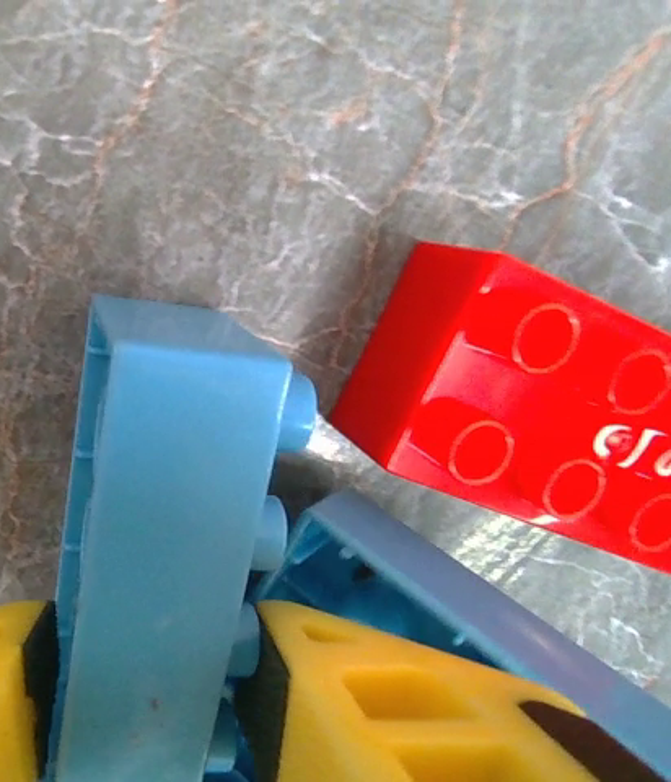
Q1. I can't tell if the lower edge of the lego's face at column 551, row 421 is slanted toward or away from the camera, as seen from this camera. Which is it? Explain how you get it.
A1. Normal (right, down, forward): (0.39, 0.31, -0.87)
Result: Away from the camera.

